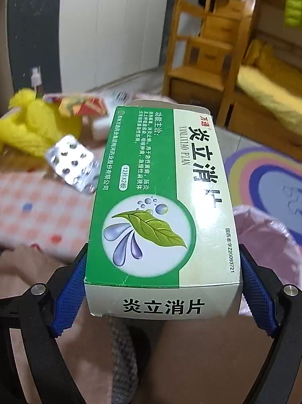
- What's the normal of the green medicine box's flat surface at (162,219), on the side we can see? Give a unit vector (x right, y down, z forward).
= [-0.02, -0.50, -0.87]
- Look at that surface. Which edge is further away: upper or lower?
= Upper.
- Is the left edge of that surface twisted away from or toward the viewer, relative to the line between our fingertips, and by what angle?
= Toward by 2 deg.
